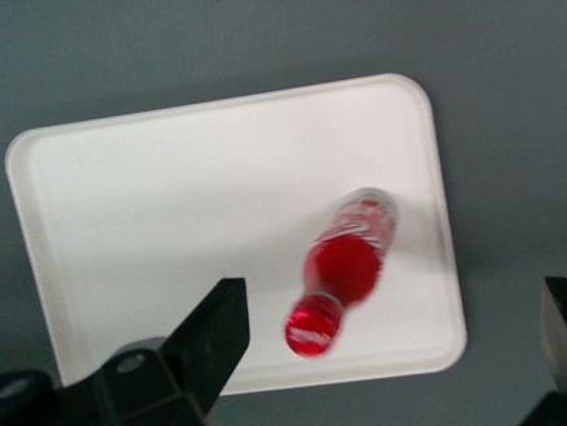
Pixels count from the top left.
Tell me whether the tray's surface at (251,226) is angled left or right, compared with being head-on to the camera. left
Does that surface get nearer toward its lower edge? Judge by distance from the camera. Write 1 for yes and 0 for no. 0
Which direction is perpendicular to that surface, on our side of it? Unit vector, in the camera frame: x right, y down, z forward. x=-0.29, y=0.30, z=-0.91
